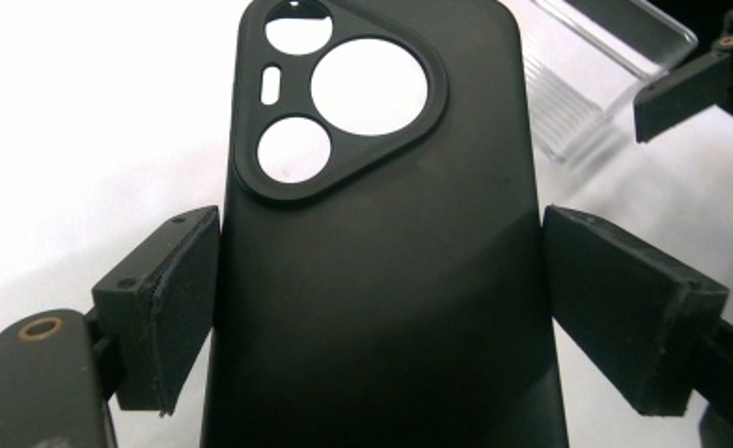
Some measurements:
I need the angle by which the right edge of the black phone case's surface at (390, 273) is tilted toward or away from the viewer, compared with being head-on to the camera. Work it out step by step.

Normal (right, down, forward): [0.02, -0.24, -0.97]
Result: away by 4°

